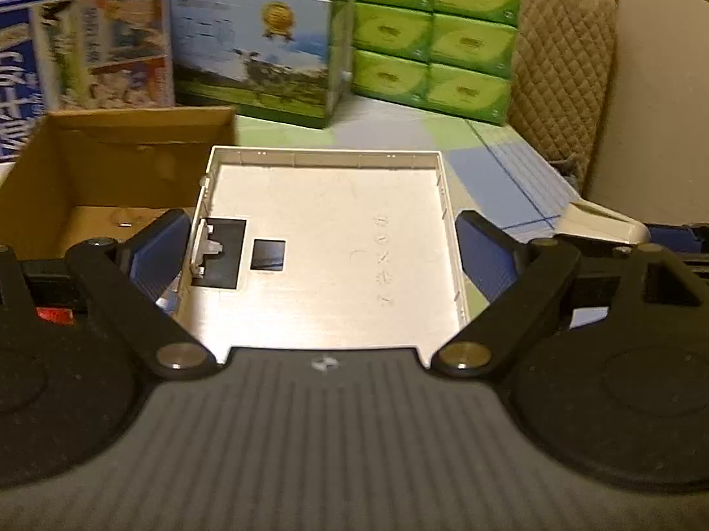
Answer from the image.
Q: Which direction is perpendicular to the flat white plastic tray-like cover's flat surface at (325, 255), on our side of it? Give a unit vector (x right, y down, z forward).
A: [0.01, -0.47, -0.88]
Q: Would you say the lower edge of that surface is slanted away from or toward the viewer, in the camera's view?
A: Toward the viewer.
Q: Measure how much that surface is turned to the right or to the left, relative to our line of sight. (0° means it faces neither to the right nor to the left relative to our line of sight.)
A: To the left by 3 degrees.
